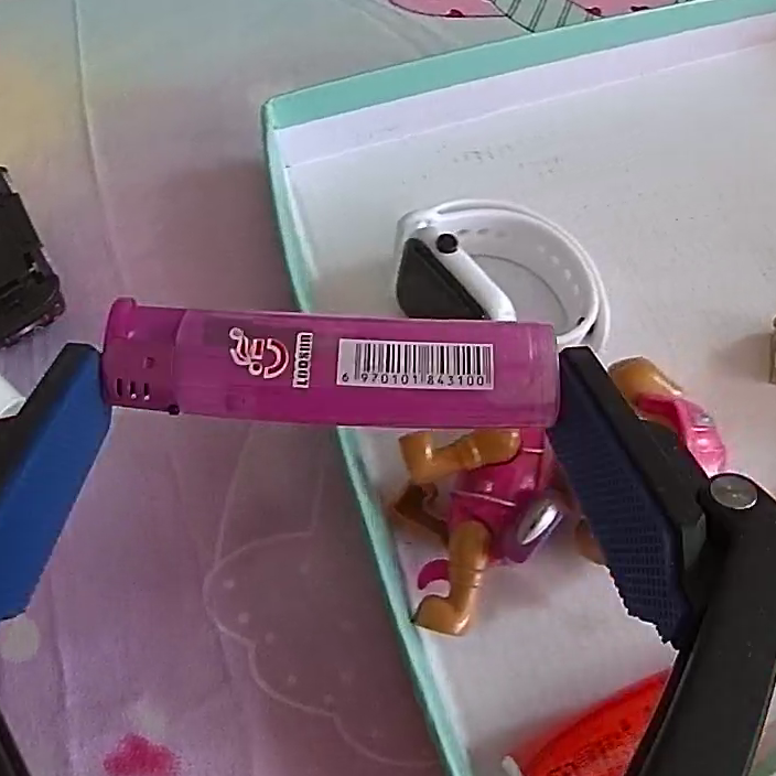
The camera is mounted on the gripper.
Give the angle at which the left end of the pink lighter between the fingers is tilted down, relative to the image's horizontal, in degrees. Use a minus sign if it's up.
-5
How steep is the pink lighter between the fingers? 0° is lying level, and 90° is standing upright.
4°
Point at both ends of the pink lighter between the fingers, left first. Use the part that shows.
(100, 346) and (559, 384)
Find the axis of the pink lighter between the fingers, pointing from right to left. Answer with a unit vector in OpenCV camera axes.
(-1.00, -0.07, -0.03)
